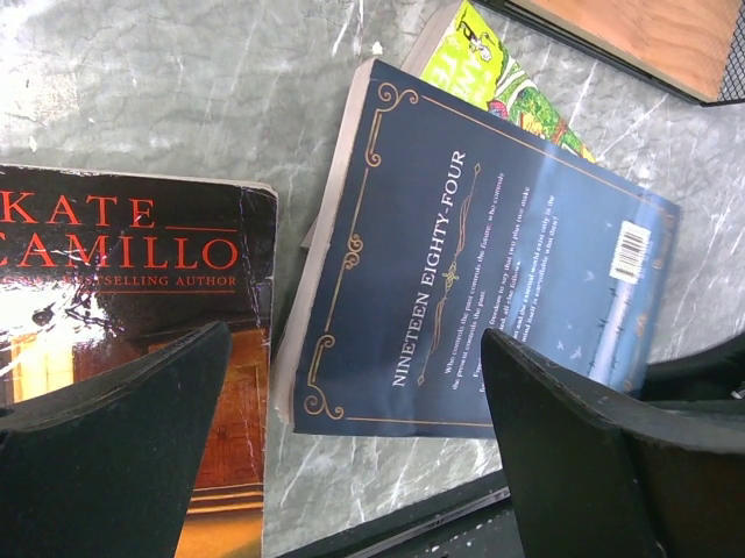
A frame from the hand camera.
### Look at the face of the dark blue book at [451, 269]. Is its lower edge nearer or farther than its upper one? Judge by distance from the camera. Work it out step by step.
Normal (right, down, forward): x=0.49, y=0.16, z=-0.86
Result: Farther

